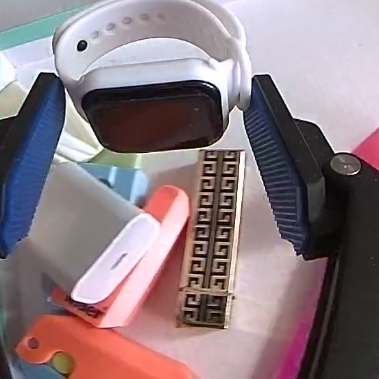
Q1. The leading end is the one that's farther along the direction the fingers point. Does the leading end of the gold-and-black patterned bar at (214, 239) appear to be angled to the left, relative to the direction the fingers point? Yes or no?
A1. no

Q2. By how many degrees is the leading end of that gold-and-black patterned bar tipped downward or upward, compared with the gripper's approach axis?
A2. up by 30 degrees

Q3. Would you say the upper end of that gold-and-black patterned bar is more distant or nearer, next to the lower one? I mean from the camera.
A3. more distant

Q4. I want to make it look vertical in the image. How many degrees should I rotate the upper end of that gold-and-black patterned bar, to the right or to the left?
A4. turn it left by 7 degrees

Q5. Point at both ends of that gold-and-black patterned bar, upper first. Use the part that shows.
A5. (224, 148) and (200, 329)

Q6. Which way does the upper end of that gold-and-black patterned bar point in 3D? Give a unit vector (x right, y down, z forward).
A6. x=0.12, y=-0.95, z=0.28

